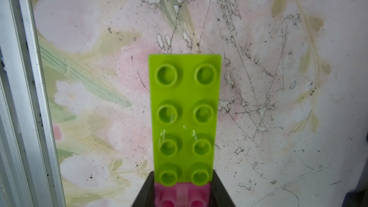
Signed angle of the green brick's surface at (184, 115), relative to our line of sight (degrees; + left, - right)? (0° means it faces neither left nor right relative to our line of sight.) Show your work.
Normal (right, down, forward): (0.03, 0.29, -0.96)
Result: -2

